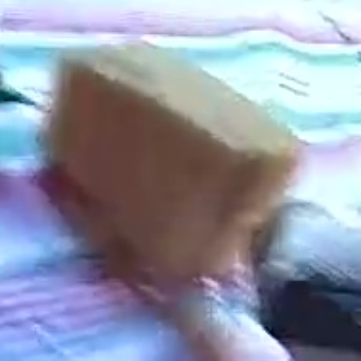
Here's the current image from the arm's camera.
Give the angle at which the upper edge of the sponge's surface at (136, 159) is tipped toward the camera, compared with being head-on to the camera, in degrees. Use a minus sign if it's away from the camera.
7
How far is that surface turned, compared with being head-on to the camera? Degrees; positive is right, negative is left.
-33
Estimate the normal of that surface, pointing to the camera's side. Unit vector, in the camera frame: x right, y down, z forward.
x=-0.51, y=0.11, z=-0.85
